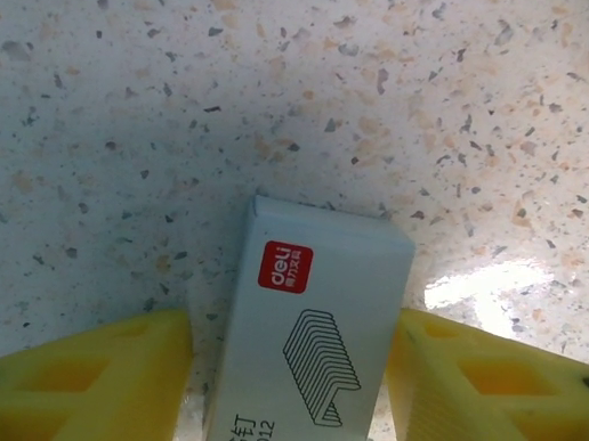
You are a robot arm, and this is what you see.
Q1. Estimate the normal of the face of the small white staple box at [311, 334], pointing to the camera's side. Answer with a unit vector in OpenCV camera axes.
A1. (0.10, 0.26, -0.96)

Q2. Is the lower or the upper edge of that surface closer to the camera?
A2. Upper

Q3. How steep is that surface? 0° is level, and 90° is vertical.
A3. 2 degrees

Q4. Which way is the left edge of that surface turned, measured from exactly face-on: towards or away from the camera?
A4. Towards

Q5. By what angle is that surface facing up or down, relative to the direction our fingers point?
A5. Up by 19 degrees

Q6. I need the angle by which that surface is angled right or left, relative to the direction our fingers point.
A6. Right by 5 degrees

